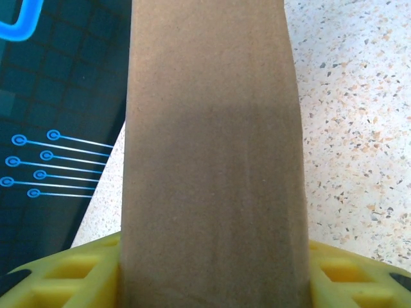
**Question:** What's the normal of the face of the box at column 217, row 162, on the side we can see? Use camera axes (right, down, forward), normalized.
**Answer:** (-0.06, -0.17, -0.98)

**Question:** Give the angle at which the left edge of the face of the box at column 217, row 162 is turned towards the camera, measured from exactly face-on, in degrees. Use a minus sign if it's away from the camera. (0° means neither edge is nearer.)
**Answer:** -1

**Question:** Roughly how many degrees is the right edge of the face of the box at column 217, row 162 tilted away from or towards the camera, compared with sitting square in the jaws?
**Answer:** towards by 2 degrees

